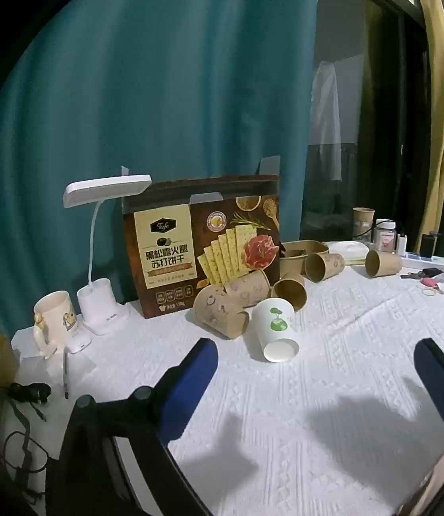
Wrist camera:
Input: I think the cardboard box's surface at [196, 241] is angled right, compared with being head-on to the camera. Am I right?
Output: Yes
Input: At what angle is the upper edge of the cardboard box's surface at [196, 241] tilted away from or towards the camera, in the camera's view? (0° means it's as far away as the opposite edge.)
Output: Towards the camera by 13 deg
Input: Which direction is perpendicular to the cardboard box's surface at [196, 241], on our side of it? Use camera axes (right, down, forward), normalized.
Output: (0.29, 0.28, -0.91)
